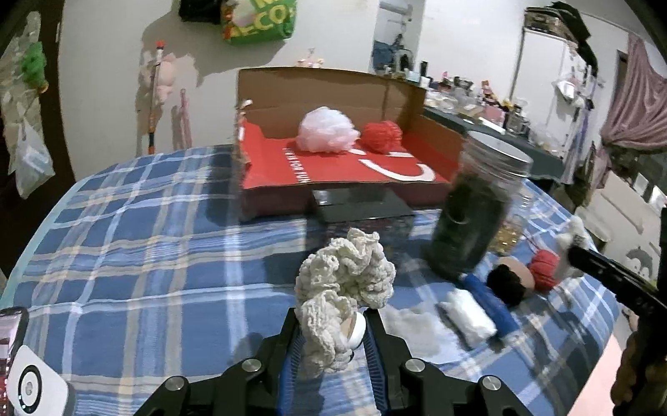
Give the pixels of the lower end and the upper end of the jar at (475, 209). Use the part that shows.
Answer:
(441, 276) and (501, 140)
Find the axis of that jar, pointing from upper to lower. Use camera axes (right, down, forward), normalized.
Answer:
[-0.11, 0.84, 0.53]
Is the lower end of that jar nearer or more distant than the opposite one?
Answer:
more distant
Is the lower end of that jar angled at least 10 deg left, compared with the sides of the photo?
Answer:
yep
